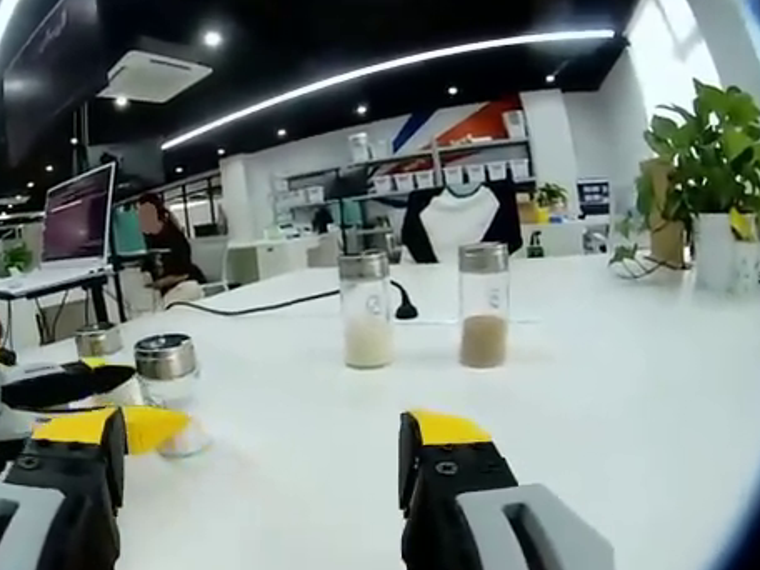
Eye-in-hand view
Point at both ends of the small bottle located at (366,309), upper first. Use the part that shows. (362,252) and (369,366)
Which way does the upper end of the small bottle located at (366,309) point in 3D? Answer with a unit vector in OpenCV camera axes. [-0.07, -0.98, -0.19]
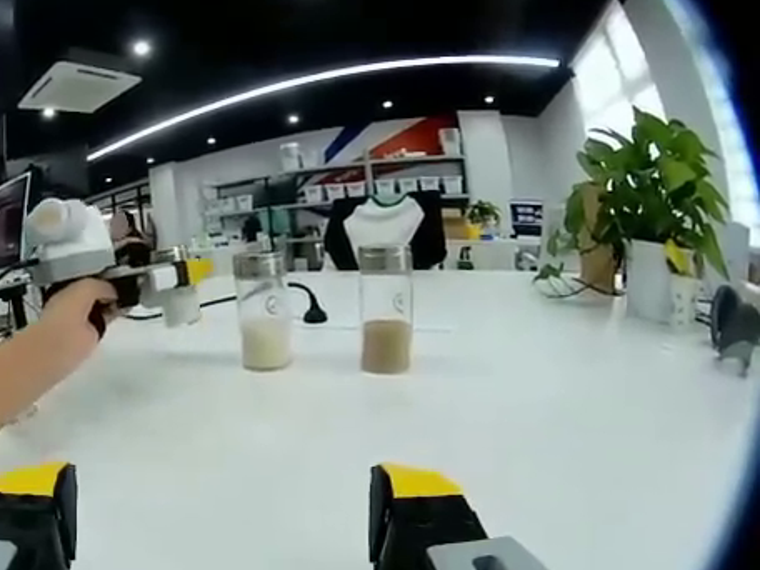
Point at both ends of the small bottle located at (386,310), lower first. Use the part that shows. (384,374) and (385,246)
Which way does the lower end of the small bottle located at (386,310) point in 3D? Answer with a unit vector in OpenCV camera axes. [0.01, 0.99, 0.17]
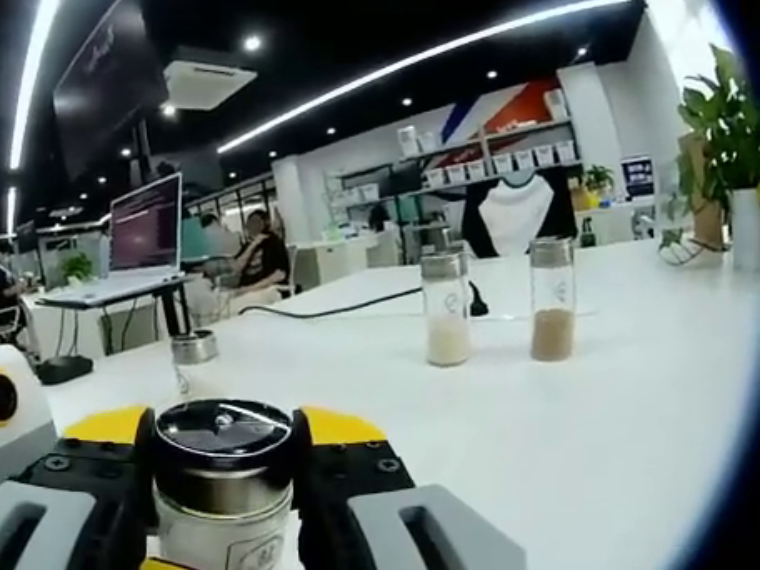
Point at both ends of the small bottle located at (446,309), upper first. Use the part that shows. (440,254) and (449,365)
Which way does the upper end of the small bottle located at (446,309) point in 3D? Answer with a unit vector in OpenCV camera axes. [-0.15, -0.97, -0.17]
